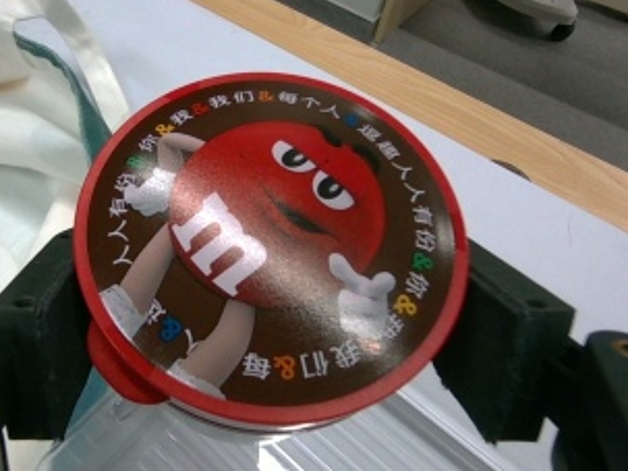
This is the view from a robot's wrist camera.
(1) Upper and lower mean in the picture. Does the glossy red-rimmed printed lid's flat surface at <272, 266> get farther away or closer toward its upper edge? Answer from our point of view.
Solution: farther away
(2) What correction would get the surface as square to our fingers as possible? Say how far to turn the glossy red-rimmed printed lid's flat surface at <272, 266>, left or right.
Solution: turn it left by 1°
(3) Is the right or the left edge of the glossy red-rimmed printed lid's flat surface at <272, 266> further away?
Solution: the right edge
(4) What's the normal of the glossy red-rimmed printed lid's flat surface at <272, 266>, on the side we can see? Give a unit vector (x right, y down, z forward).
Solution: (0.21, -0.41, -0.89)
